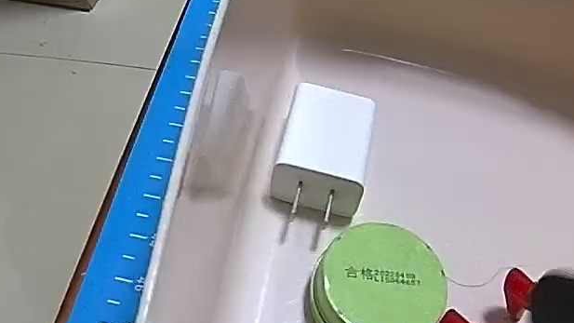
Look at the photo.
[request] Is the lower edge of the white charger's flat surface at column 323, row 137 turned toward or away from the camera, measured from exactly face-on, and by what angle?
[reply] Toward by 41 deg
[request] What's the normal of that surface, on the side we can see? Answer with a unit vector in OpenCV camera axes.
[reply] [0.16, -0.62, -0.77]
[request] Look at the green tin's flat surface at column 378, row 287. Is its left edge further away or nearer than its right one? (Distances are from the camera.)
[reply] Nearer
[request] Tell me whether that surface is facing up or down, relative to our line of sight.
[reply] Up
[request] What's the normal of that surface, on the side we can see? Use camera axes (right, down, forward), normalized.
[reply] [0.16, -0.59, -0.79]
